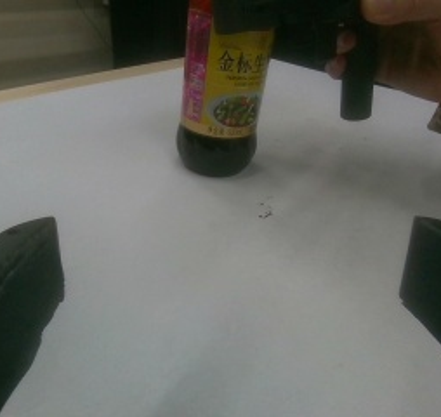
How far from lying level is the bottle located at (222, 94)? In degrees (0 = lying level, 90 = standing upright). 89°
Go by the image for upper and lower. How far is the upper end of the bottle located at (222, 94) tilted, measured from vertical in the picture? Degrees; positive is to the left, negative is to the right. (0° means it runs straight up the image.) -7
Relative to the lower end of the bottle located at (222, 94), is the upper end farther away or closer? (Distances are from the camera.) closer
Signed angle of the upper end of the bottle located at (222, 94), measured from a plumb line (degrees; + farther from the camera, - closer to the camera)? 1
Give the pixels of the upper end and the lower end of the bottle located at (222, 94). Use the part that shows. (234, 2) and (211, 176)
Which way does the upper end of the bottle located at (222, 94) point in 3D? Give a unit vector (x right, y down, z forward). x=0.13, y=-0.83, z=-0.54
